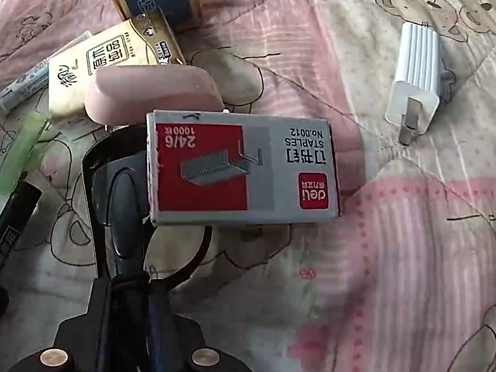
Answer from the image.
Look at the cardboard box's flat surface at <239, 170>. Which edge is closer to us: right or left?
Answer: left
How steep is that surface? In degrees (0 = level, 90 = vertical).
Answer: 25 degrees
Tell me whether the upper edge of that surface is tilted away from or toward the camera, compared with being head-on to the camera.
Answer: away
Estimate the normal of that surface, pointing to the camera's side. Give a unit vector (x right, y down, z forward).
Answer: (0.28, -0.19, -0.94)
